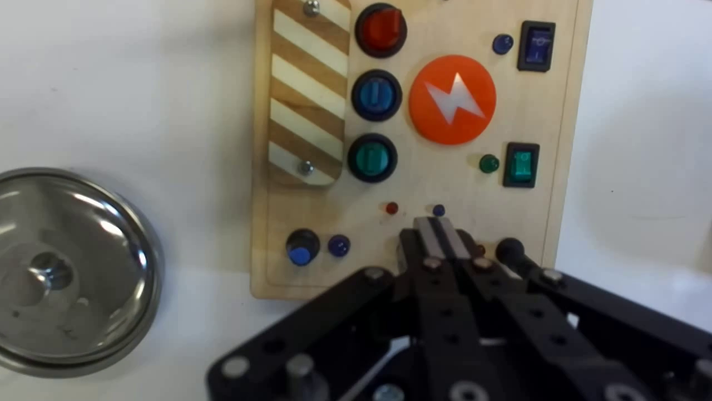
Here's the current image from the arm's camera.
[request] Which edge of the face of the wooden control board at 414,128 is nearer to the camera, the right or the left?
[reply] Left
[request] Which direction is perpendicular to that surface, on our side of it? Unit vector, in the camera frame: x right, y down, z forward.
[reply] [0.10, 0.23, -0.97]
